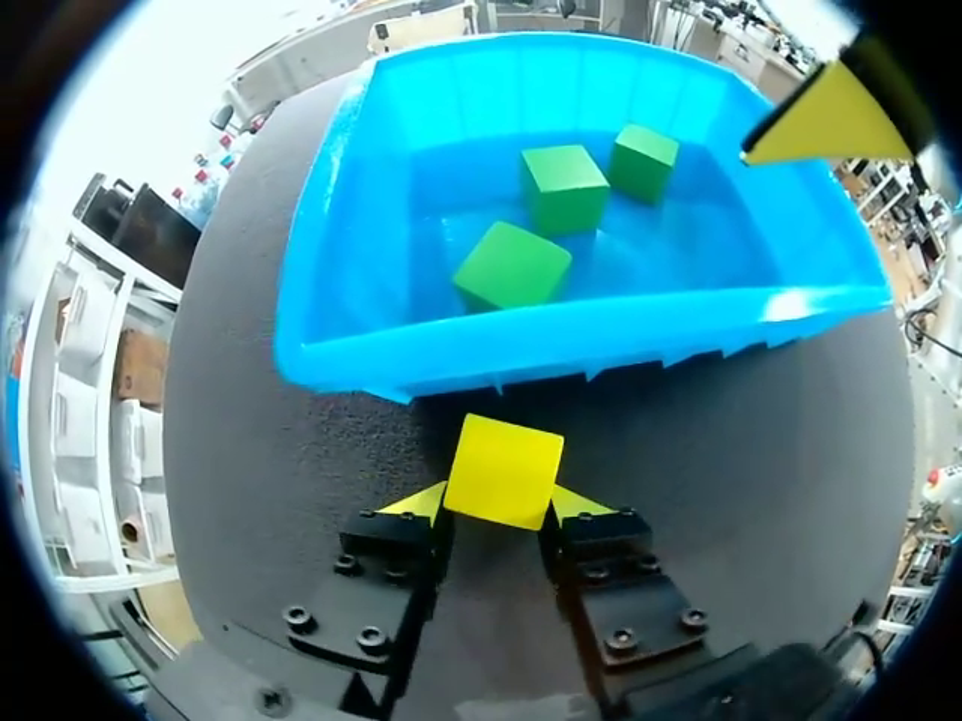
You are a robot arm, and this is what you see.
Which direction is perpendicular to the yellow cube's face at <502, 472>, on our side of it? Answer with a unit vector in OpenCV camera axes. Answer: (-0.11, -0.21, -0.97)
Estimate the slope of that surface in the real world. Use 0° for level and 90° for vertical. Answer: 4 degrees
